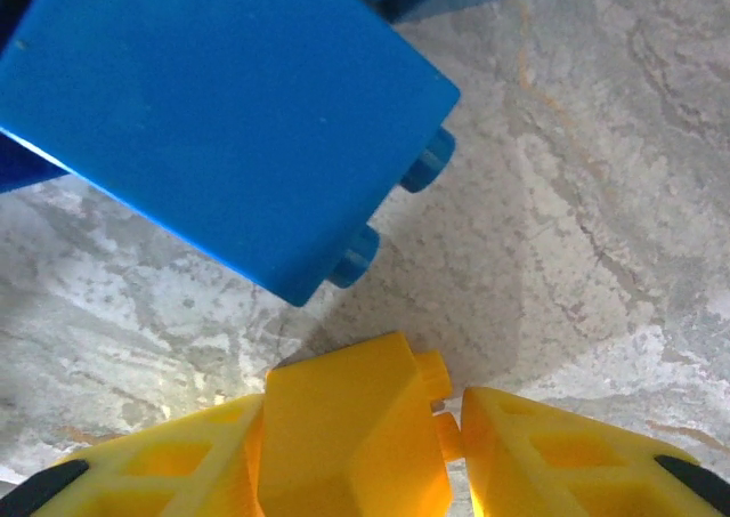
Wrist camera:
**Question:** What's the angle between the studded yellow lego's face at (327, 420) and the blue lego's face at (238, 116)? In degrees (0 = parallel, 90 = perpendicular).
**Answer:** 84 degrees.

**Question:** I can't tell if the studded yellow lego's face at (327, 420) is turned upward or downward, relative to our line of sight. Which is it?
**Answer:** Upward.

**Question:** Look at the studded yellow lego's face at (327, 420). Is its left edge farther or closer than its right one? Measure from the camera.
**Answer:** Farther.

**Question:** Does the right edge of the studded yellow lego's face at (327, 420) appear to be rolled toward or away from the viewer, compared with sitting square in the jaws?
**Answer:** Toward the viewer.

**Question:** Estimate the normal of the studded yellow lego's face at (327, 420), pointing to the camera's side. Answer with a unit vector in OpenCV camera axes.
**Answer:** (-0.21, -0.88, -0.43)

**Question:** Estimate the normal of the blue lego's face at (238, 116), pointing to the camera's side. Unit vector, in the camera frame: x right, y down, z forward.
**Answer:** (0.16, 0.31, -0.94)

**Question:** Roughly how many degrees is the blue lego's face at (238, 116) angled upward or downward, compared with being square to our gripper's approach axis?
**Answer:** 9 degrees upward.

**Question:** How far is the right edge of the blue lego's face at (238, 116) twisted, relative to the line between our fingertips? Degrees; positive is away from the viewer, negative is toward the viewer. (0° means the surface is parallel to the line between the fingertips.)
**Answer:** 10

